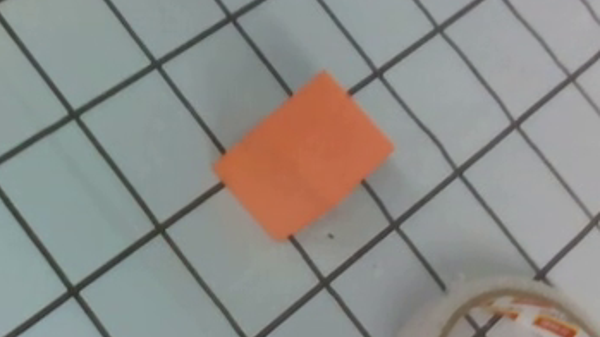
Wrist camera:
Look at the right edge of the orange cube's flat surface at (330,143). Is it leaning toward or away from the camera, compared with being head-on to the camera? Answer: away from the camera
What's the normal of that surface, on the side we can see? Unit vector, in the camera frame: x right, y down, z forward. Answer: x=0.48, y=-0.35, z=-0.80
